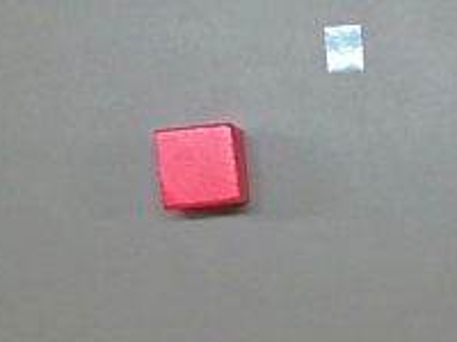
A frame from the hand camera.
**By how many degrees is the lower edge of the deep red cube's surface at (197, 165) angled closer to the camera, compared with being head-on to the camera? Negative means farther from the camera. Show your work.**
Normal (right, down, forward): [-0.16, -0.02, -0.99]
Result: 2

